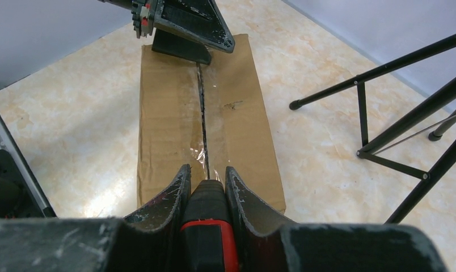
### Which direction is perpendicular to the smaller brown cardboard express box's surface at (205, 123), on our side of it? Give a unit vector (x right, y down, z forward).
x=0.04, y=-0.43, z=-0.90

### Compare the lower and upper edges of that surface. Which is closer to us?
lower

